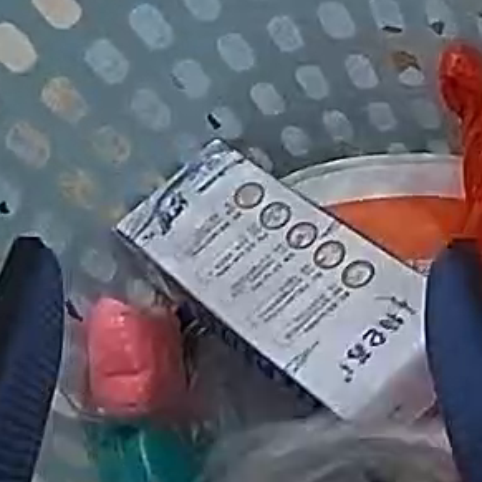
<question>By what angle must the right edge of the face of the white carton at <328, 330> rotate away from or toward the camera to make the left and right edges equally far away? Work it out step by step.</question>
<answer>Normal (right, down, forward): (-0.34, -0.58, -0.74)
Result: turn it away from the camera by 19°</answer>
